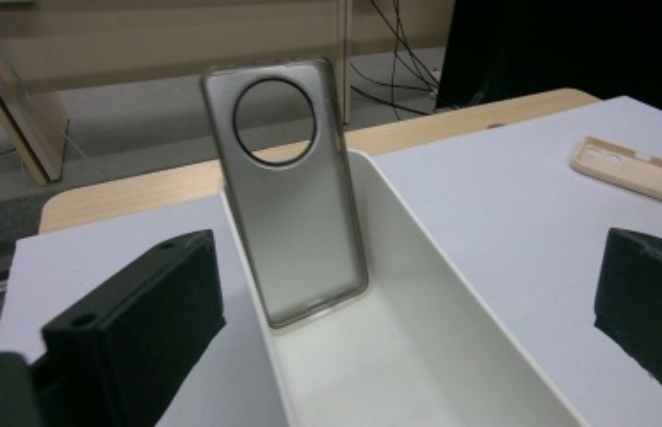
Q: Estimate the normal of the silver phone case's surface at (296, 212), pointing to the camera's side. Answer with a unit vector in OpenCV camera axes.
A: (0.42, 0.18, -0.89)
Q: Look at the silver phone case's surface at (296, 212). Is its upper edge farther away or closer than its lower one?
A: closer
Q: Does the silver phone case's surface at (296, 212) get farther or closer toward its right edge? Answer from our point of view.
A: farther
